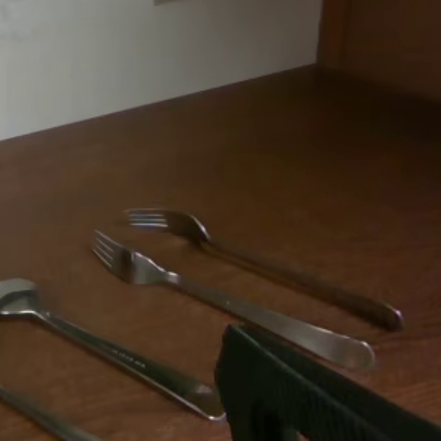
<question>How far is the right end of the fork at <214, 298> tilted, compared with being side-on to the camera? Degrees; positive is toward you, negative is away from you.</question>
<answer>18</answer>
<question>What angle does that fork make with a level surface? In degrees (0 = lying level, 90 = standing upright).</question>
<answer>0 degrees.</answer>
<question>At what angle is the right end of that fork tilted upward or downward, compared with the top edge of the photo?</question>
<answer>Down by 21 degrees.</answer>
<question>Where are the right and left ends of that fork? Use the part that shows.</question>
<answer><374, 361> and <90, 249></answer>
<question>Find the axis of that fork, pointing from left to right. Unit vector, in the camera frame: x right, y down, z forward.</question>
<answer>(0.91, 0.26, -0.32)</answer>
